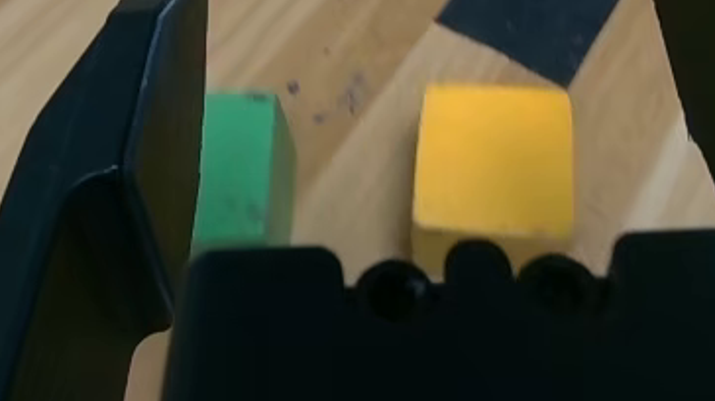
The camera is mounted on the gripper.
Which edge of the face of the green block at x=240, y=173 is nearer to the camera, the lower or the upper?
The lower edge.

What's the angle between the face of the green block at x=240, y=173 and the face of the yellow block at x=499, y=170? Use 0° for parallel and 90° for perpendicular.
0°.

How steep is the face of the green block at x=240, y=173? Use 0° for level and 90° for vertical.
2°.

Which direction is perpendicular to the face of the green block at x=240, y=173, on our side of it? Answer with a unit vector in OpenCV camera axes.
x=-0.03, y=-0.36, z=-0.93

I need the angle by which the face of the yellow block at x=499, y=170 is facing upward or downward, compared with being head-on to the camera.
Upward by 24°.

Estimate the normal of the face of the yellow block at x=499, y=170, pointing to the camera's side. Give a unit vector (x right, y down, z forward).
x=-0.03, y=-0.37, z=-0.93

